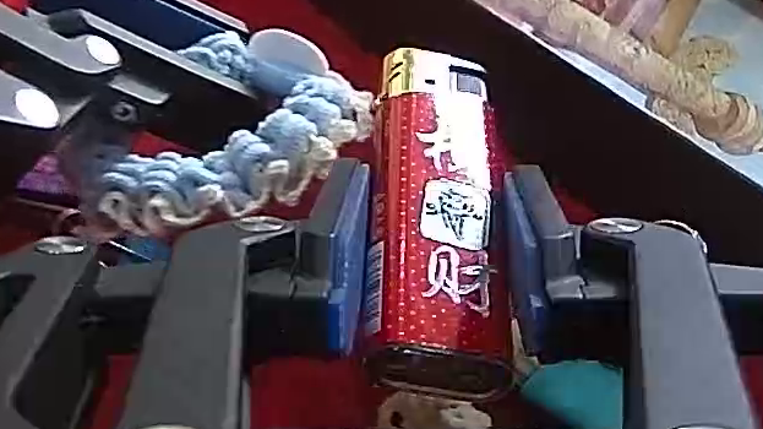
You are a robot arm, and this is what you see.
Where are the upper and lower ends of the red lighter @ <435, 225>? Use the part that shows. <435, 47> and <434, 401>
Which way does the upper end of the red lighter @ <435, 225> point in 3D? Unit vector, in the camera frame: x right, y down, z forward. [0.05, -0.75, 0.66]
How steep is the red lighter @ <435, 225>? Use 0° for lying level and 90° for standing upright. 4 degrees
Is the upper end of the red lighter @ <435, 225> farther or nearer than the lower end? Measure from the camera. farther
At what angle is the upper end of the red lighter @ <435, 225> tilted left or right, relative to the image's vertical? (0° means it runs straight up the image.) 0 degrees
